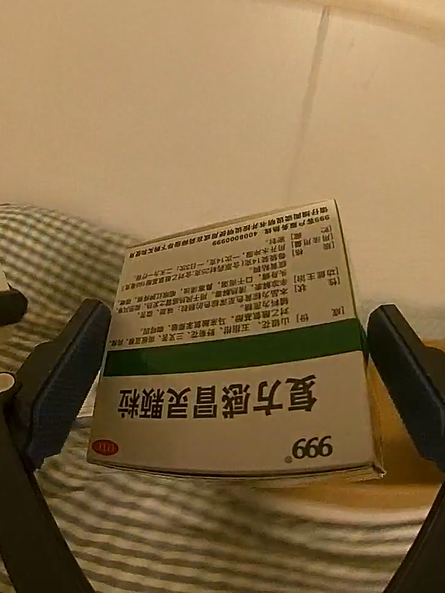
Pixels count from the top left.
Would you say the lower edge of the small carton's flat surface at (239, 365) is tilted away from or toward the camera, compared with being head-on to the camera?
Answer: toward the camera
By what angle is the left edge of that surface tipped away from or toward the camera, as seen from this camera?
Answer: 22 degrees away from the camera
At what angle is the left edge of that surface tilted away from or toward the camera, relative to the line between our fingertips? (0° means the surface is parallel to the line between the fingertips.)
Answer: 21 degrees away from the camera
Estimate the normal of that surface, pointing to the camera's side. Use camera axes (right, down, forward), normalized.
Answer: (-0.38, -0.48, -0.79)
